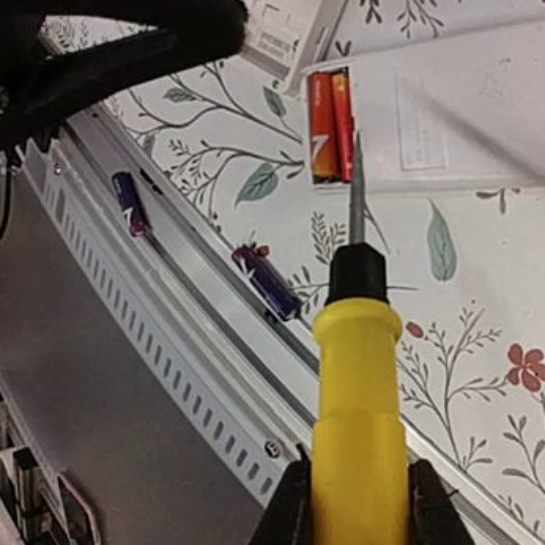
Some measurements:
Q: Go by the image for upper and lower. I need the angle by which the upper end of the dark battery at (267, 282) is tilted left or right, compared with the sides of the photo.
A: 37 deg left
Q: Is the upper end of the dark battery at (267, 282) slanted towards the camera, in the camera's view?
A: Nope
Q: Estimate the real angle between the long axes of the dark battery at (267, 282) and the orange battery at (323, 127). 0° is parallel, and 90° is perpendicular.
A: 44 deg
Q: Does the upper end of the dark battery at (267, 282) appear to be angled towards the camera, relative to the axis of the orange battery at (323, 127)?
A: Nope
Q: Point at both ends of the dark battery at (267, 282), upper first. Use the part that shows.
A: (240, 246) and (294, 317)
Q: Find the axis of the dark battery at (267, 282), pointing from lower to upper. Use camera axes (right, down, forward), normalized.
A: [-0.56, -0.72, 0.41]
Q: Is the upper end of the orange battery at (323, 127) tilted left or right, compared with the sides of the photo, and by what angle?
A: 4 deg left
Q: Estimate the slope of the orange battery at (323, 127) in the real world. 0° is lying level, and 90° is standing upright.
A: 4 deg
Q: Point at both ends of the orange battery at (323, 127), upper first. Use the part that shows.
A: (320, 72) and (327, 181)
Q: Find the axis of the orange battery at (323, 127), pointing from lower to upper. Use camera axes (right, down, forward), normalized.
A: [-0.08, -0.99, -0.09]
